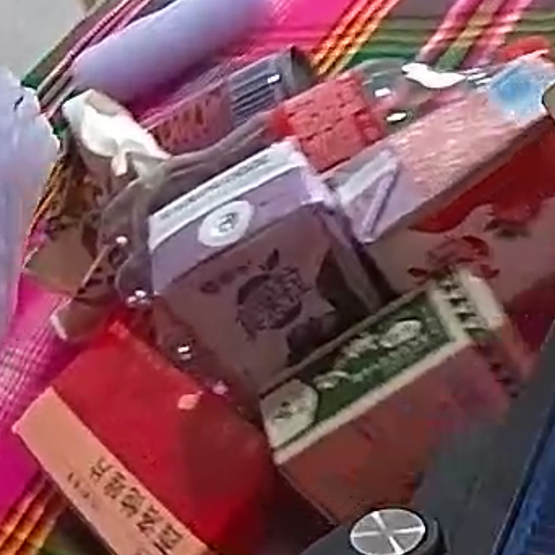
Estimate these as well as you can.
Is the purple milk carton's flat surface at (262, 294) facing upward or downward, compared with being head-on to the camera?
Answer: Downward.
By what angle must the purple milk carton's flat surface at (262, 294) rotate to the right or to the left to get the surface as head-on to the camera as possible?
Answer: Turn it 10° to the left.
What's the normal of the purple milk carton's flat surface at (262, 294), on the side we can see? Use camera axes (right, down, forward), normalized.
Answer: (0.16, 0.52, -0.84)
